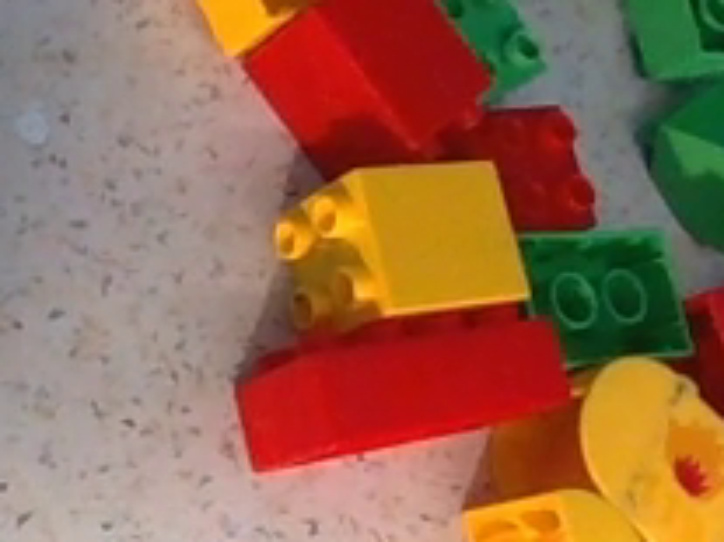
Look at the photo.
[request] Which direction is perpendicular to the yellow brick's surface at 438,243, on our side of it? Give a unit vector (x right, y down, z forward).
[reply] [0.55, -0.29, -0.78]
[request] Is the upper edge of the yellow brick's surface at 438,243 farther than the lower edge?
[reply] Yep
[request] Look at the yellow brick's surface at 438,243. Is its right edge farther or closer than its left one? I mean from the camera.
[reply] Farther
